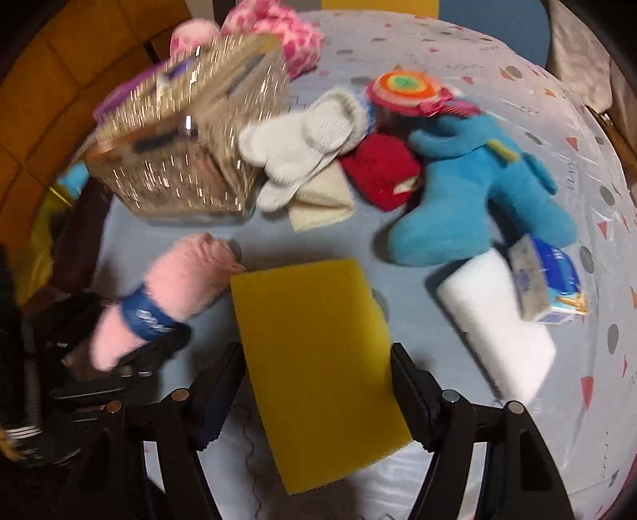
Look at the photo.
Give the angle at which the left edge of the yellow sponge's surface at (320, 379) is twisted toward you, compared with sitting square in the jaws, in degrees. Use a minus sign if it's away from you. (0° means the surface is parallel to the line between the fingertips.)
8
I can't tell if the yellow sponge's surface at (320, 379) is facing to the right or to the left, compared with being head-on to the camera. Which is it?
To the right
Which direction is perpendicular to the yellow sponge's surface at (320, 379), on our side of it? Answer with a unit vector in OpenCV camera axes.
(0.16, -0.48, -0.86)
